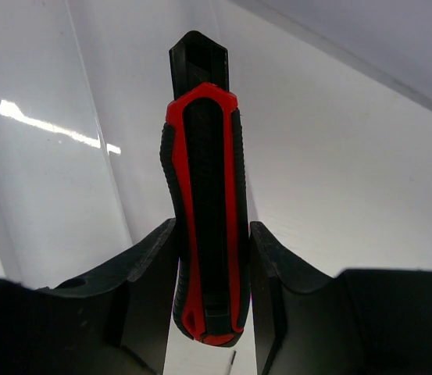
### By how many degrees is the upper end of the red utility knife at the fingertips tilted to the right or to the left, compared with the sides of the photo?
4° to the left.

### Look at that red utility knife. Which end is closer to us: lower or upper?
The upper end.

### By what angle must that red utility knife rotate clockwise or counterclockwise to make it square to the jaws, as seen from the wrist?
Turn it 5° clockwise.

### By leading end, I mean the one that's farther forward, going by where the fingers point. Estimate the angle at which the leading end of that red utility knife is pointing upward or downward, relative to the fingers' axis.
48° upward.

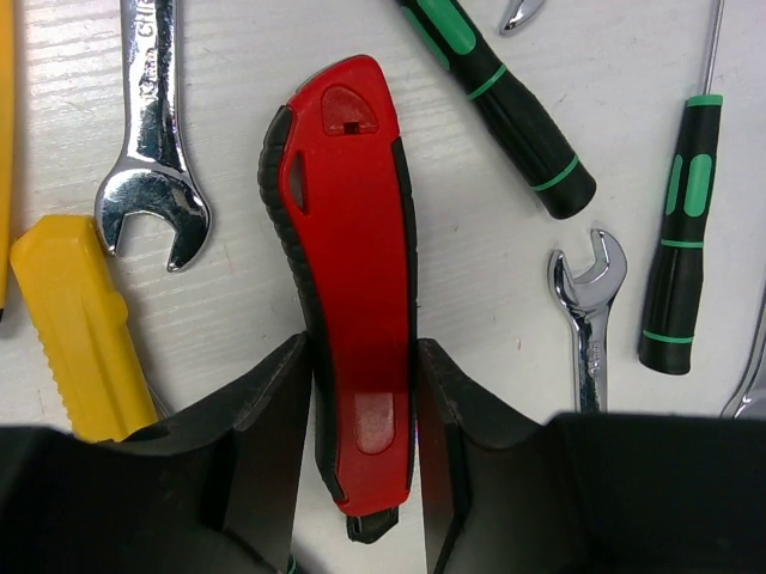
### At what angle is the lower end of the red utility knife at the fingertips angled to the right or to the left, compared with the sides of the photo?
5° to the right.

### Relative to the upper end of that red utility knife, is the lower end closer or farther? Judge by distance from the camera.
Farther.

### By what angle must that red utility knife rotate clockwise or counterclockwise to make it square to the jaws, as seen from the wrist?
Turn it 5° clockwise.

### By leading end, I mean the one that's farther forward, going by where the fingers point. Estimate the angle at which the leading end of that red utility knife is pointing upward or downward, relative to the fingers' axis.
59° upward.

